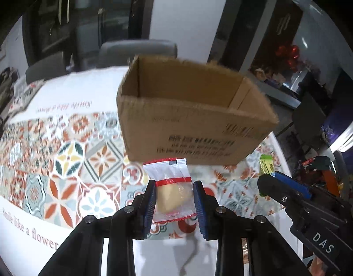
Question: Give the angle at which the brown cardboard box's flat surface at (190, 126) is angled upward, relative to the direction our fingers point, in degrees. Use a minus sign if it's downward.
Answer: -44

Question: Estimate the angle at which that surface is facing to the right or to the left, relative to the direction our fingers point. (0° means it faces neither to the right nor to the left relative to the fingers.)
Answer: Right by 2 degrees

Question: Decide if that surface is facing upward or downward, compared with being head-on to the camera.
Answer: Down

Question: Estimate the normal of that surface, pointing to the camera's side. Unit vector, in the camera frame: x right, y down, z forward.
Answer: (0.03, 0.81, -0.59)

